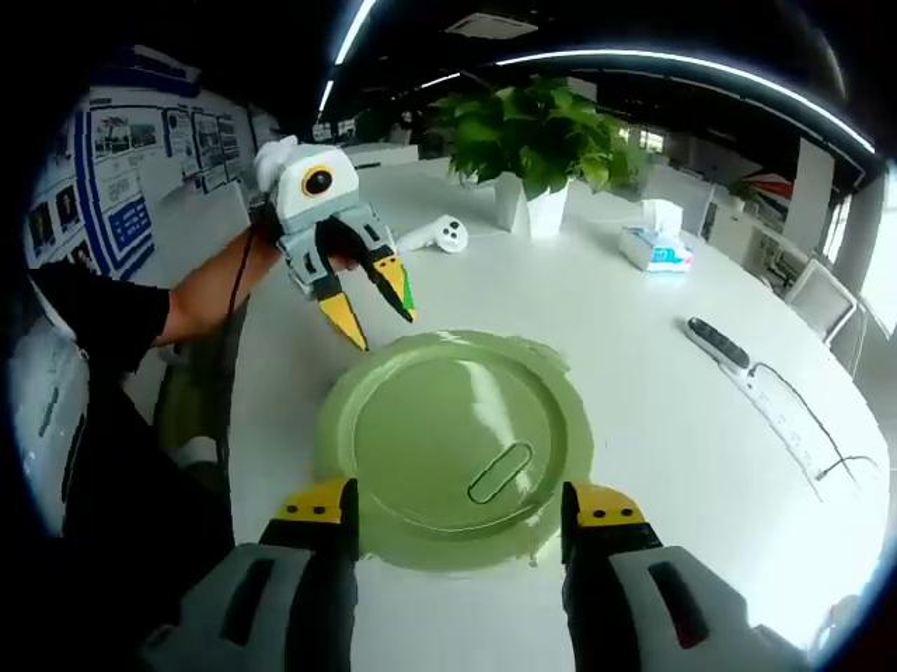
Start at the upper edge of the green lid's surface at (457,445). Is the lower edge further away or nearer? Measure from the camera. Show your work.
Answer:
Normal (right, down, forward): [0.00, -0.75, -0.66]
Result: Nearer
